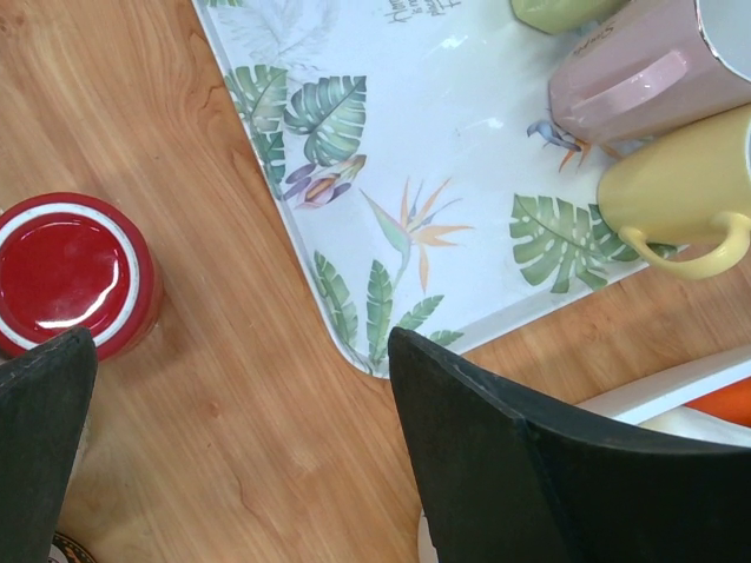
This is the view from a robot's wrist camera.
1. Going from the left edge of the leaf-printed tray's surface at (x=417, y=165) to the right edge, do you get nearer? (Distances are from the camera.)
no
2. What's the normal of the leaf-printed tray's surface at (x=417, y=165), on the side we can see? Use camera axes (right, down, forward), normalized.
x=0.38, y=-0.06, z=-0.92
